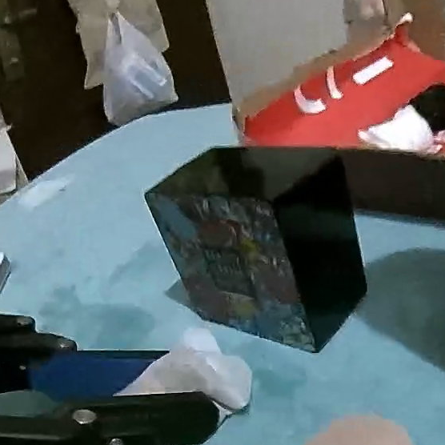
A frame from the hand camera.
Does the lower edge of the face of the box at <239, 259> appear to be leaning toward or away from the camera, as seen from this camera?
Away from the camera.
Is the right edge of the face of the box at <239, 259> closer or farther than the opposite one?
Closer.
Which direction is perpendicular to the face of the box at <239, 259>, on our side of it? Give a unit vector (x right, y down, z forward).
[-0.65, 0.51, -0.56]
